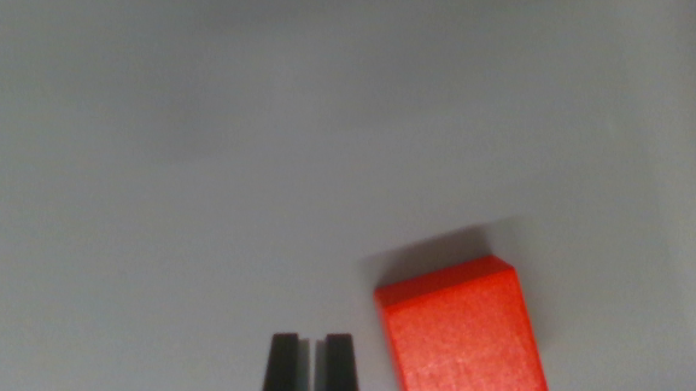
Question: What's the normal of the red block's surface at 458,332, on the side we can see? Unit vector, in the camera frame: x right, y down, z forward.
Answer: x=0.16, y=0.09, z=-0.98

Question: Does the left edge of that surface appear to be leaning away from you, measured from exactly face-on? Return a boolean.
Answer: false

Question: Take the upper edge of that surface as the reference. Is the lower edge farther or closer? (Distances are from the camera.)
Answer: farther

